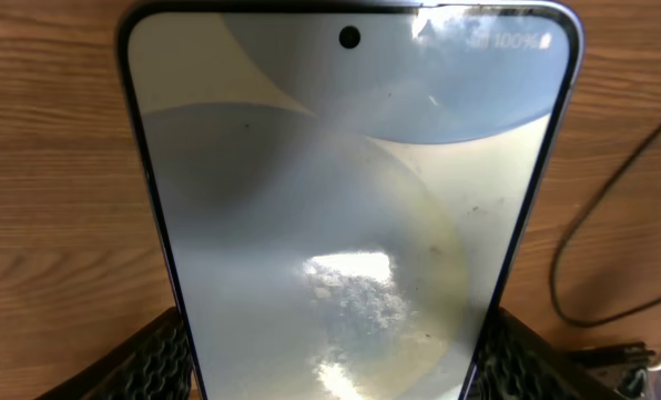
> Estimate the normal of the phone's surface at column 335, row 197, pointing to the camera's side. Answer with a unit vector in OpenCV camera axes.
x=0.01, y=0.45, z=-0.89
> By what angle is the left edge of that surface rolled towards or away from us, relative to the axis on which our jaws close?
1° away.
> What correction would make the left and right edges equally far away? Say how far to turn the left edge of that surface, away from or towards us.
Turn it 1° away from us.
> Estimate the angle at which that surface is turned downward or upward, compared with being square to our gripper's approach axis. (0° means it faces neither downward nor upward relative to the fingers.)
1° down.
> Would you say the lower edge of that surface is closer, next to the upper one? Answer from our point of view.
No.
